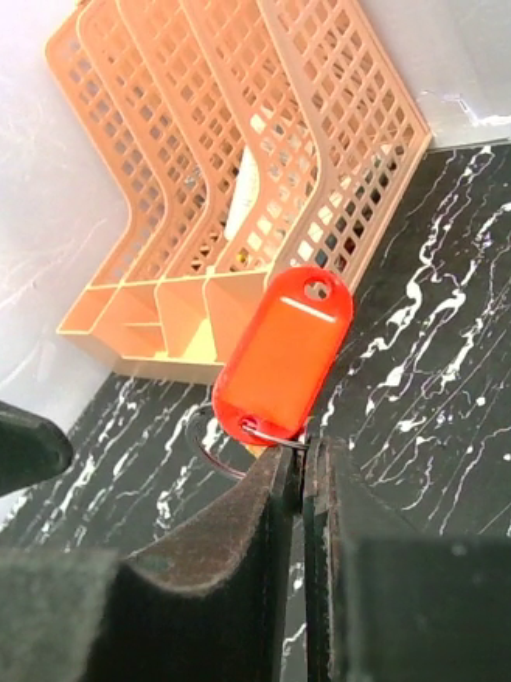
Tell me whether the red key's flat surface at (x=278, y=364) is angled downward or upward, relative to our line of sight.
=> Up.
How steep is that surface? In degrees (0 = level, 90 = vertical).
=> 42 degrees.
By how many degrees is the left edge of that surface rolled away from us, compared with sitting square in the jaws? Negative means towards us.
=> -2
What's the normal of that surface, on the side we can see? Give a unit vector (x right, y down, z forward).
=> [-0.05, -0.39, -0.92]
